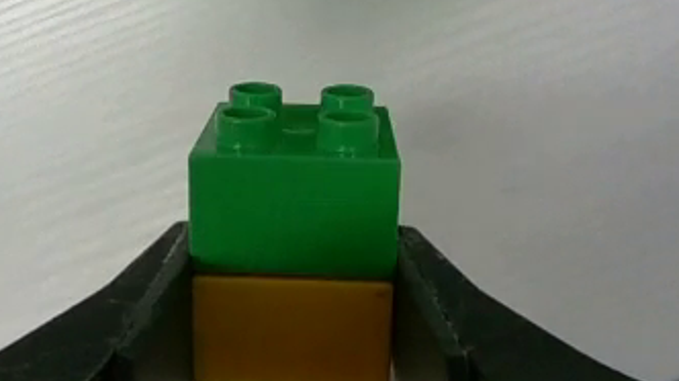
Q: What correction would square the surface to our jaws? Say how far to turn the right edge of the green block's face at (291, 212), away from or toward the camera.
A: turn it 2 degrees away from the camera
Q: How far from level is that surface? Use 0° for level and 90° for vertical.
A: 9 degrees
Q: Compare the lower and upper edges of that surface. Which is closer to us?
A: upper
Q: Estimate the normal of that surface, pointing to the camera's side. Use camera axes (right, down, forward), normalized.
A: x=0.01, y=0.34, z=-0.94
